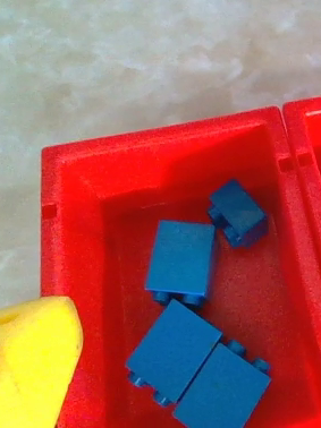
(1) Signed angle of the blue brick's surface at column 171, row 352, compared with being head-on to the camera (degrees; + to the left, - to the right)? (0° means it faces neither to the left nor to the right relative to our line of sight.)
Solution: 12
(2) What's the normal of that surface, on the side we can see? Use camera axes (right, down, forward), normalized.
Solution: (-0.23, -0.32, -0.92)
